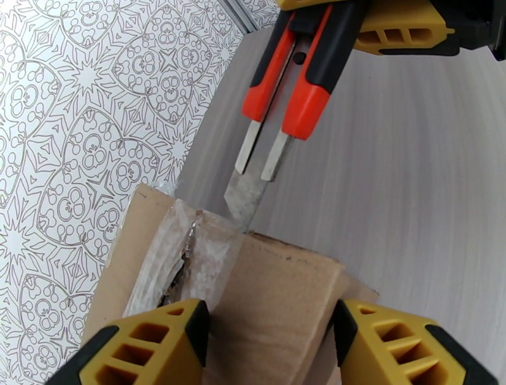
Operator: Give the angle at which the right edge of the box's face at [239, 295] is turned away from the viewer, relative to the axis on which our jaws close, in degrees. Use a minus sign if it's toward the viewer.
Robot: -27
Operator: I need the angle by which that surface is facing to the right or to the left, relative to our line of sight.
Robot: Left by 33°
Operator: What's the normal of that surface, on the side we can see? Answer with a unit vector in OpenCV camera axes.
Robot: (-0.49, -0.36, -0.79)
